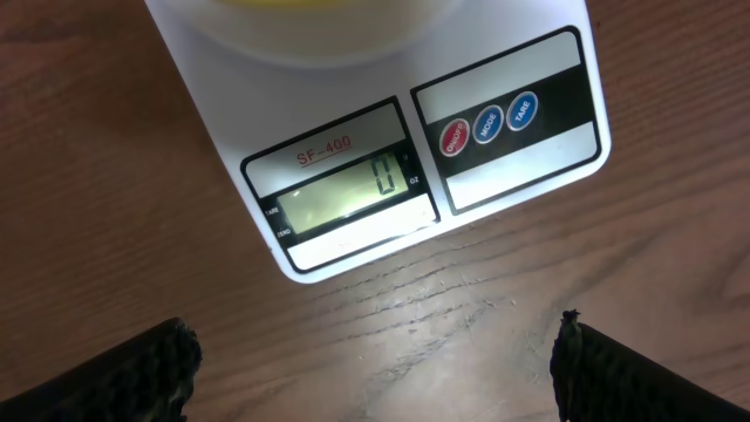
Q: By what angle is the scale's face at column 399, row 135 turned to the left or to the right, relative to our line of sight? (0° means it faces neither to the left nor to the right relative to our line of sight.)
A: 6° right
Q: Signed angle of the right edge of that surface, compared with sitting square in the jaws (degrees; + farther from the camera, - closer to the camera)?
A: 3
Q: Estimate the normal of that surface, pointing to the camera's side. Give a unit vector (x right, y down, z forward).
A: [0.05, 0.31, -0.95]
